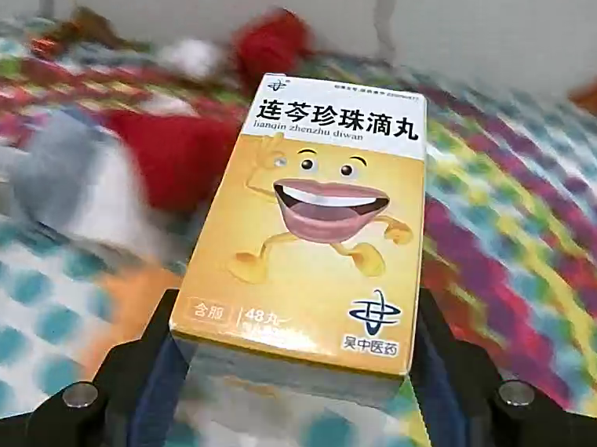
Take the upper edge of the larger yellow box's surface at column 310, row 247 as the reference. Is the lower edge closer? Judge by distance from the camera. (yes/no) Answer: yes
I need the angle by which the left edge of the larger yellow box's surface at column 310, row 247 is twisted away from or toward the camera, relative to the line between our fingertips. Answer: 0 degrees
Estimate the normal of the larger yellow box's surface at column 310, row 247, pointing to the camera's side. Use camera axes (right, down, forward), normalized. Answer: x=0.01, y=-0.55, z=-0.84
